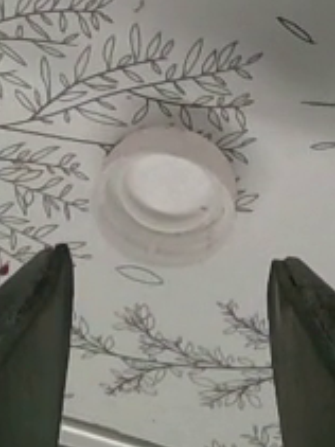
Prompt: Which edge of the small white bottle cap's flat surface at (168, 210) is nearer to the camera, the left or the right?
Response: the right edge

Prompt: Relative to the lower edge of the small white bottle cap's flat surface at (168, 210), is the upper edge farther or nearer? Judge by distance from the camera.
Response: nearer

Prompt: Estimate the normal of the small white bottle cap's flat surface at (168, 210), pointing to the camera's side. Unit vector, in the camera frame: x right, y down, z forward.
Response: [-0.14, 0.62, -0.77]

